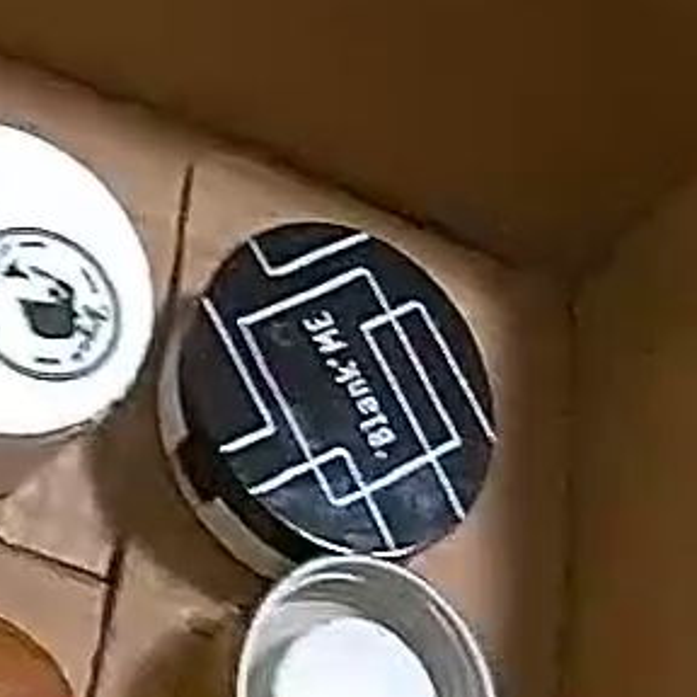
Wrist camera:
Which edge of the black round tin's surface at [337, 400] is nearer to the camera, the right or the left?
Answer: the left edge
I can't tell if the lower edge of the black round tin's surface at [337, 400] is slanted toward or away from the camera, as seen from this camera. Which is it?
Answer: toward the camera
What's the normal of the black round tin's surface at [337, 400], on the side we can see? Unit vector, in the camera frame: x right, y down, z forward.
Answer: [0.42, -0.42, -0.81]
